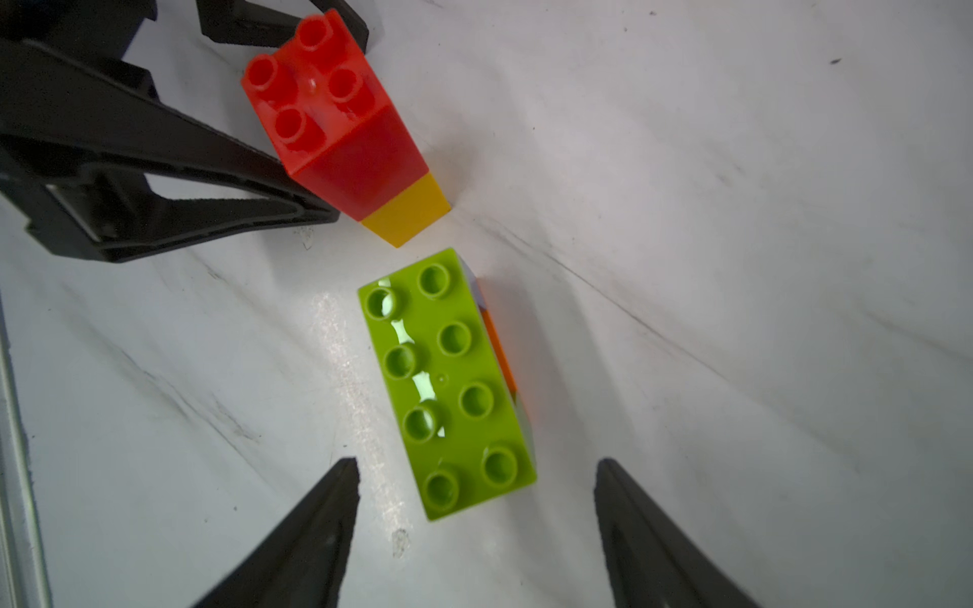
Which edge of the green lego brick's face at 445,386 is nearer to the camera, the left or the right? Right.
